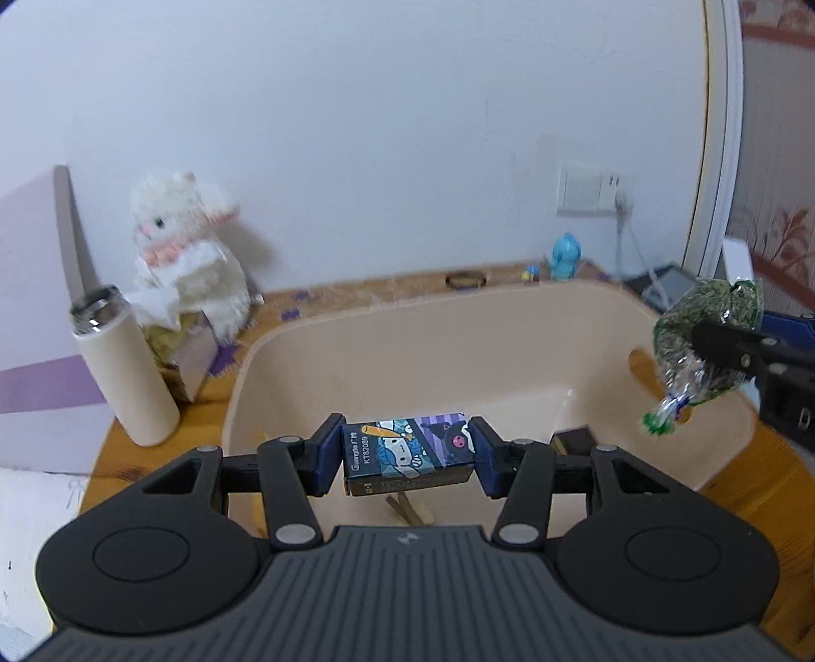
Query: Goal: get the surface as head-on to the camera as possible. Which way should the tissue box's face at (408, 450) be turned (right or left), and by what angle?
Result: turn it left by 3 deg
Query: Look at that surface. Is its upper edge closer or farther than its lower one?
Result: farther
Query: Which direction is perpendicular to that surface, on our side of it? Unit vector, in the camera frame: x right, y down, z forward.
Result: (0.04, -0.69, -0.72)
